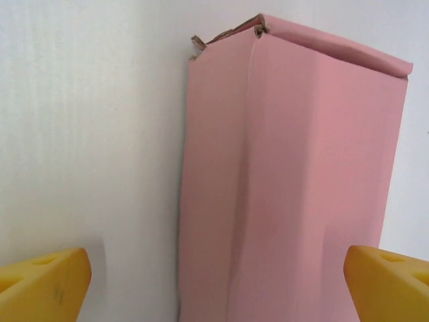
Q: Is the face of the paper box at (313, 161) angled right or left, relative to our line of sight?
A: right
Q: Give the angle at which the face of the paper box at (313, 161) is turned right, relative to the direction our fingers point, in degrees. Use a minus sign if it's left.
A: 28
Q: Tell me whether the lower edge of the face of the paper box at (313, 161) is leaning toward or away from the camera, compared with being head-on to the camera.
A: away
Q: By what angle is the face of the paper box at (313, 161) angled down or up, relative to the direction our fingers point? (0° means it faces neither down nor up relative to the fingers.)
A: up by 16°
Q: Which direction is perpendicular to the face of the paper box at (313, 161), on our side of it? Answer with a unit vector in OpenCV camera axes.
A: [0.45, 0.15, -0.88]
